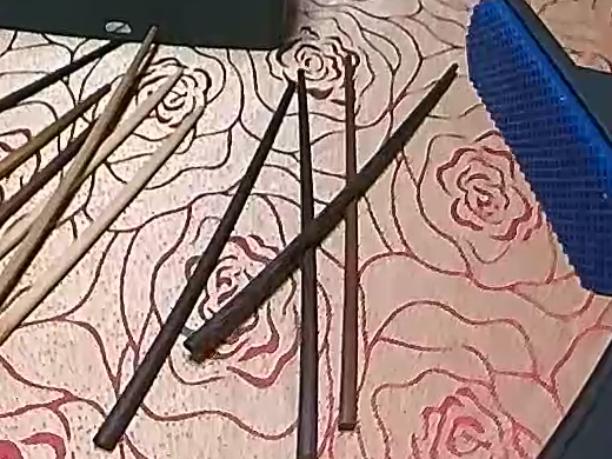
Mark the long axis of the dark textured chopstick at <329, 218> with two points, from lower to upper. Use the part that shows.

<189, 354> and <455, 67>

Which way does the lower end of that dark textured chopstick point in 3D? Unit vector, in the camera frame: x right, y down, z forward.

[-0.54, 0.59, -0.60]

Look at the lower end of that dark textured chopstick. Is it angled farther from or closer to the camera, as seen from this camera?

closer

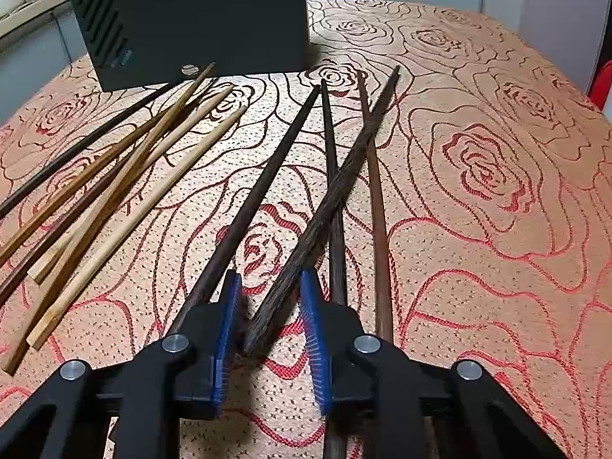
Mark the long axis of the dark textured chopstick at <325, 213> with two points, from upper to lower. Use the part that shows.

<400, 67> and <242, 354>

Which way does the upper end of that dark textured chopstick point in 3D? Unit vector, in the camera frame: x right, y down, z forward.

[0.41, -0.70, 0.58]

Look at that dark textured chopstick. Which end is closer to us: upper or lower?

lower

